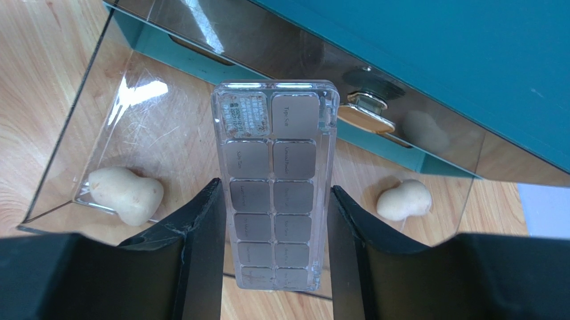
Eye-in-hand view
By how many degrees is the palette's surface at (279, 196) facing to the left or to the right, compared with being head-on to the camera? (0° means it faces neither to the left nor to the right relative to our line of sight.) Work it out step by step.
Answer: Normal (right, down, forward): x=0.01, y=0.46, z=-0.89
Result: 0 degrees
